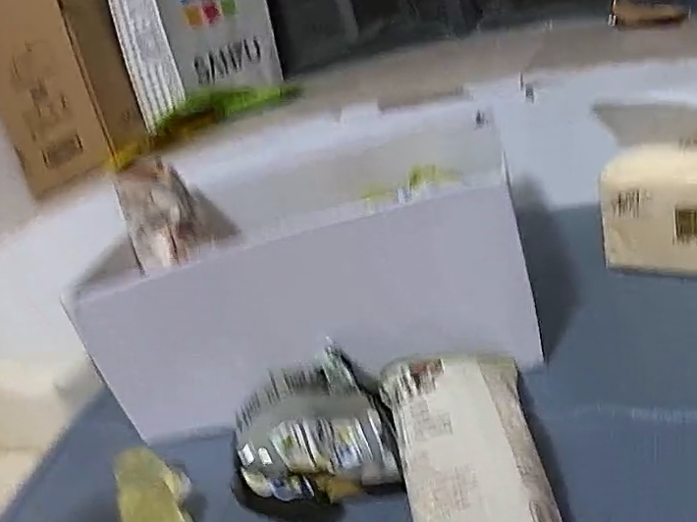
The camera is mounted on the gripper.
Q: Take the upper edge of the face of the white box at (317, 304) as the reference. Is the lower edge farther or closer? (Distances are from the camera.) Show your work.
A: Normal (right, down, forward): (-0.14, 0.43, -0.89)
Result: Farther
